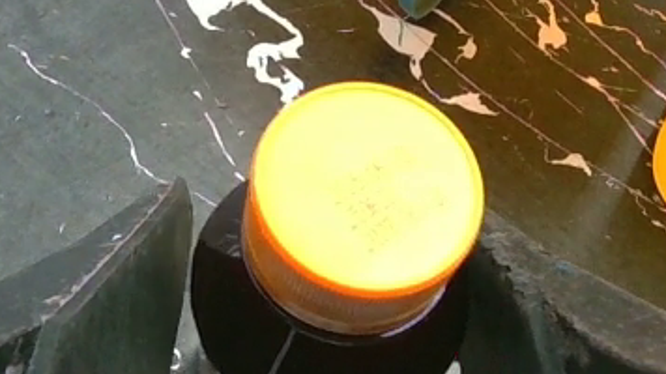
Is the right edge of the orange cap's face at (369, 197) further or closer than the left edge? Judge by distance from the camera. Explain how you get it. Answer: Normal (right, down, forward): (0.12, -0.41, -0.91)
Result: Further
